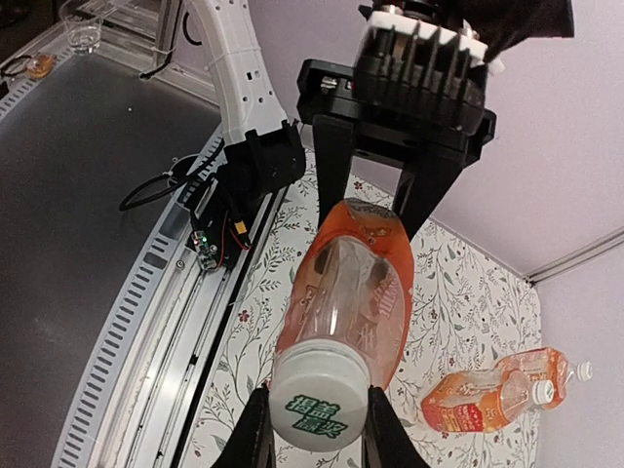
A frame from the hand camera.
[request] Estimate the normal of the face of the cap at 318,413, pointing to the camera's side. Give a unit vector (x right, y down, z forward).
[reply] x=-0.10, y=0.17, z=-0.98
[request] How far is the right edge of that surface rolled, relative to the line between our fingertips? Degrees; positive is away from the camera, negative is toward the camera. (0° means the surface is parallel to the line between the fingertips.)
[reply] -5
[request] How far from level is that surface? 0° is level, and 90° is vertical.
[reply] 47°.
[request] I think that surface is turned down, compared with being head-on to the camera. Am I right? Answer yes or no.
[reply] Yes.
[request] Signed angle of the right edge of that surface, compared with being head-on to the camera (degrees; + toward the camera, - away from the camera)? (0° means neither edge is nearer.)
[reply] 6
